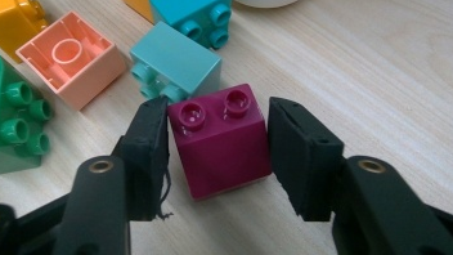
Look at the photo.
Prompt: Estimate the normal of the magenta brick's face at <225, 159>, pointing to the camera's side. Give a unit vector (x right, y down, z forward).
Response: (0.31, 0.39, -0.86)

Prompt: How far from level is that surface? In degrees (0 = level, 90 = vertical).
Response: 46°

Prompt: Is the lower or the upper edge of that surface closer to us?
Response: upper

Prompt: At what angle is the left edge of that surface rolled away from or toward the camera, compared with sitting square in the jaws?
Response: 12° toward

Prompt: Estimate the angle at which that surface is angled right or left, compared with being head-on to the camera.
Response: 21° right

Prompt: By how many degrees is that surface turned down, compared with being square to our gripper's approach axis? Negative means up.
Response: 0

